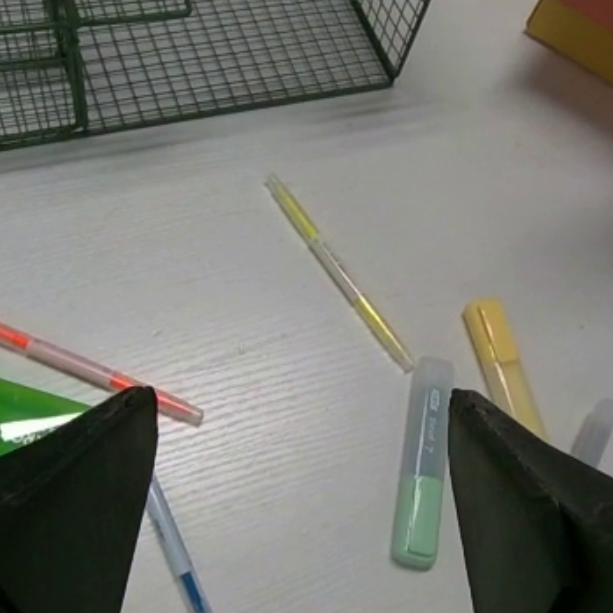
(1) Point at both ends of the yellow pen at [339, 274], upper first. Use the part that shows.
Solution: [268, 177] and [410, 370]
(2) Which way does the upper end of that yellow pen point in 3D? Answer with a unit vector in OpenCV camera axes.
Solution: (-0.56, -0.79, 0.26)
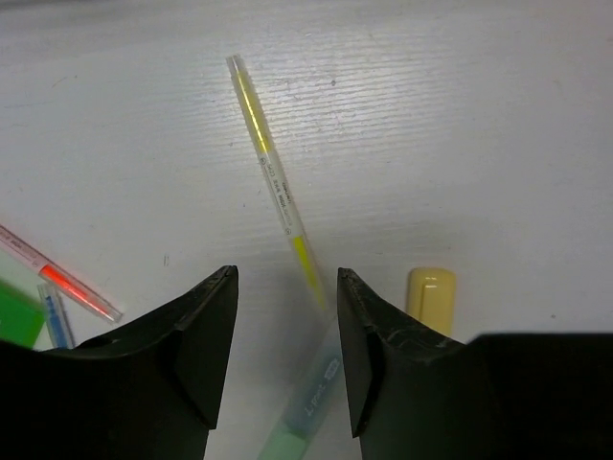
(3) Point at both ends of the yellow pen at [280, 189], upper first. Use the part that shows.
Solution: [232, 56] and [324, 313]
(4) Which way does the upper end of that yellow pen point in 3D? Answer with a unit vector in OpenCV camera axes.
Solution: (-0.33, -0.94, -0.12)
